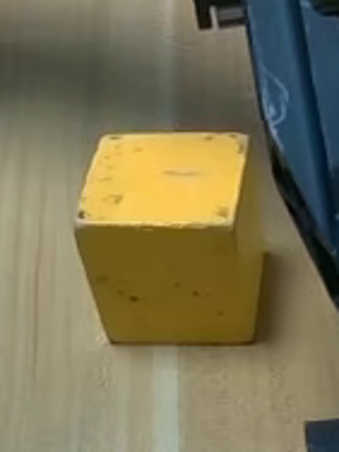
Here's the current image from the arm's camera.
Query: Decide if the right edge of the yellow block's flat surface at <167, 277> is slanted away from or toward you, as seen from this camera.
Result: Toward
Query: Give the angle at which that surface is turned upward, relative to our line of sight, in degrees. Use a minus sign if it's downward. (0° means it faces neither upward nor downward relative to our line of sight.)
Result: -37
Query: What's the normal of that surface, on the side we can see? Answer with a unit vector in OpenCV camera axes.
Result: [-0.13, 0.56, -0.82]
